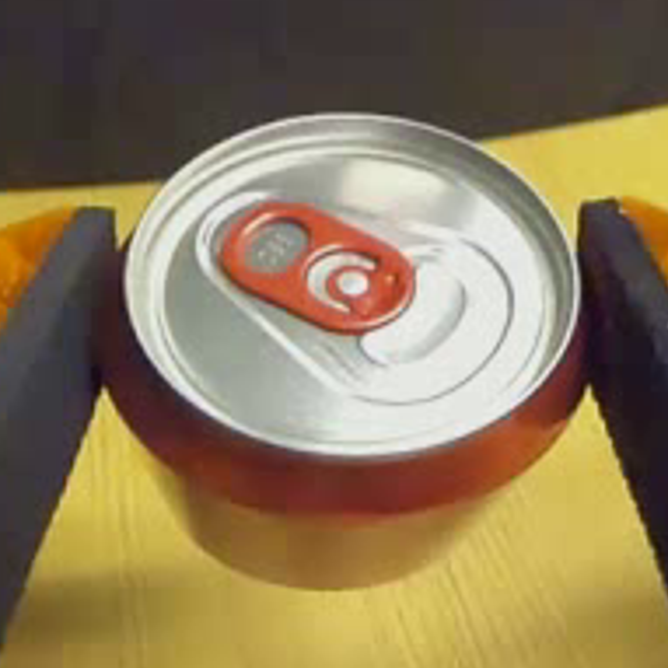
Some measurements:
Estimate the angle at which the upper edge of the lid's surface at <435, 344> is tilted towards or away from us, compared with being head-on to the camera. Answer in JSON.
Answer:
{"direction": "away", "degrees": 12}
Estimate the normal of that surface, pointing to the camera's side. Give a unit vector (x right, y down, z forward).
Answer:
x=0.05, y=-0.21, z=-0.98
